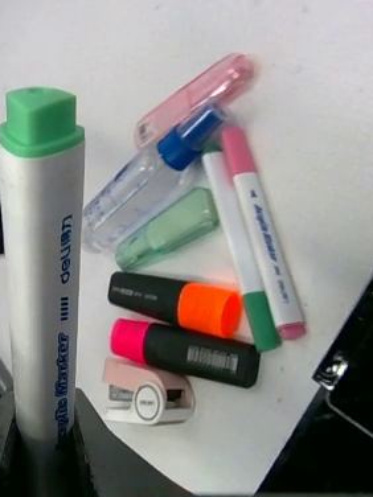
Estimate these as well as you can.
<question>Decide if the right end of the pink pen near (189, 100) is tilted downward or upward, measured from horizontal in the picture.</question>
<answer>up</answer>
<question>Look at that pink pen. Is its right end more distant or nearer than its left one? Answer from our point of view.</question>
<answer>nearer</answer>
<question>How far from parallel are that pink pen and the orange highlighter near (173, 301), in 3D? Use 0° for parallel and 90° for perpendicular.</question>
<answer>23°</answer>
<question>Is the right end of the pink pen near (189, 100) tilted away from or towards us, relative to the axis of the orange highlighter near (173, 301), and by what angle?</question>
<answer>14° away</answer>
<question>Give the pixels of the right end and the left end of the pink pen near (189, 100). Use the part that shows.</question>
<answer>(251, 61) and (131, 137)</answer>
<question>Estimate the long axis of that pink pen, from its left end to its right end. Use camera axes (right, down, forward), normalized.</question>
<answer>x=0.76, y=-0.27, z=-0.59</answer>
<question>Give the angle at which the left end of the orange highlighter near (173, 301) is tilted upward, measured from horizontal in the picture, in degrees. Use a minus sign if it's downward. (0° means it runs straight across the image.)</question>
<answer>14</answer>
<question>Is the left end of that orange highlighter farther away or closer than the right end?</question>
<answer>farther away</answer>
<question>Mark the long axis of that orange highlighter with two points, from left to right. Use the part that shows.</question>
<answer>(109, 285) and (240, 318)</answer>
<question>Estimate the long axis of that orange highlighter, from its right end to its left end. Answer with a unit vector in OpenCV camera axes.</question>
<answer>x=-0.71, y=-0.11, z=0.70</answer>
